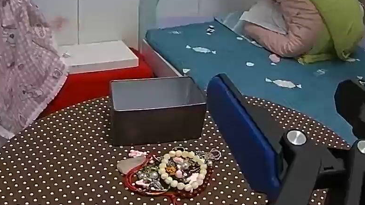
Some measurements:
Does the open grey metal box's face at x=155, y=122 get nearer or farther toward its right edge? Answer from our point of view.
farther
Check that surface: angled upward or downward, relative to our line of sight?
down
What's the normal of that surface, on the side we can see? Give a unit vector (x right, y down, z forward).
(0.28, 0.53, -0.80)
